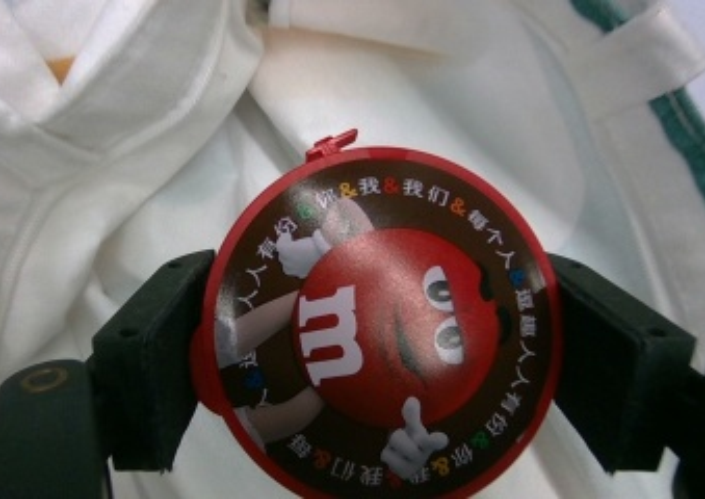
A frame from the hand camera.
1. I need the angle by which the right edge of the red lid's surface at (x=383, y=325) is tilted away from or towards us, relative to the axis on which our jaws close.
2 degrees away
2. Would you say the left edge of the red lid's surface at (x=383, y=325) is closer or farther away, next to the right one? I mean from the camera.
Closer
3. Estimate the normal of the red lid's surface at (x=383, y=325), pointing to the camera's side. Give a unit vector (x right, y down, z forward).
[0.09, -0.08, -0.99]
